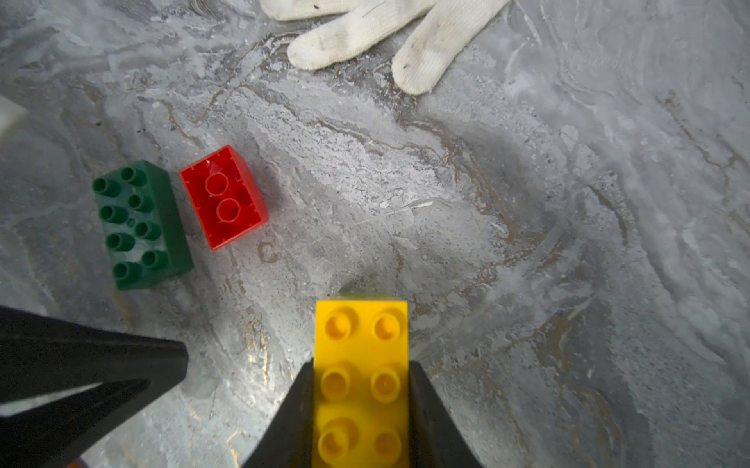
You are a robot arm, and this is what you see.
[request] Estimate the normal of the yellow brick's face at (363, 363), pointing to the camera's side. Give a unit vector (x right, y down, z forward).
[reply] x=0.09, y=-0.24, z=-0.97
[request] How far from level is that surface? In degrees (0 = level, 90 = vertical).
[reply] 8°
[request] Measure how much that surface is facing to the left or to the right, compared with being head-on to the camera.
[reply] 3° right
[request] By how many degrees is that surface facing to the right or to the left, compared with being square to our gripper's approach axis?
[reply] 4° right
